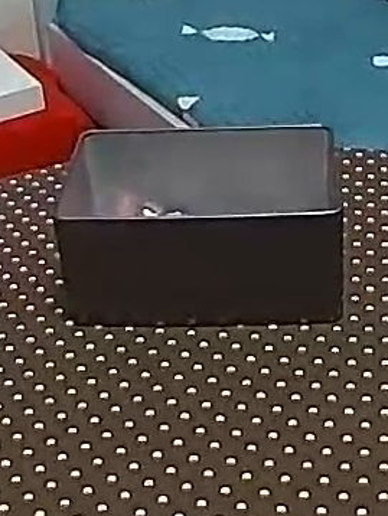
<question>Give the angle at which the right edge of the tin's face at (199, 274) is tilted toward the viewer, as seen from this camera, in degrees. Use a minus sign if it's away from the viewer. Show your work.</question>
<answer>Normal (right, down, forward): [-0.06, 0.58, -0.81]
Result: 4</answer>
